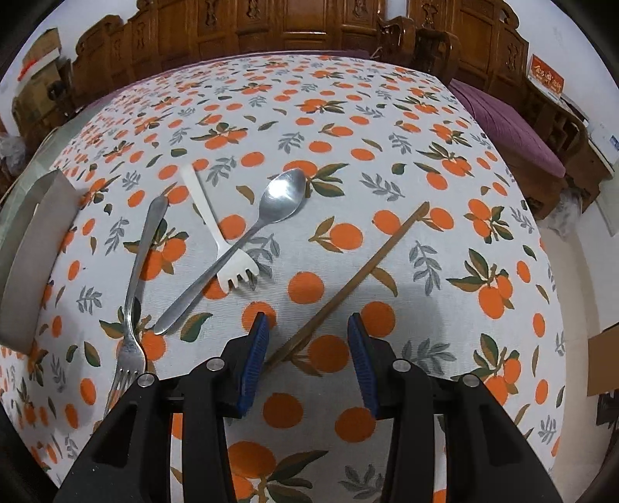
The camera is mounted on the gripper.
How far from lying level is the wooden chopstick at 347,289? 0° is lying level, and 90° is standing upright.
0°

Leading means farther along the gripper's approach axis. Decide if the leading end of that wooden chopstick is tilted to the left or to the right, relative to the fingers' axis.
right

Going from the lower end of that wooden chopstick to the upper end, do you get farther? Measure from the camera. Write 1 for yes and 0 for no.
1

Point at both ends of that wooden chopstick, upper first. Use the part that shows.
426,200 and 262,373

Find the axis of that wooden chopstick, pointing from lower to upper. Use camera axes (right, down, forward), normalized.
x=0.70, y=-0.62, z=0.36

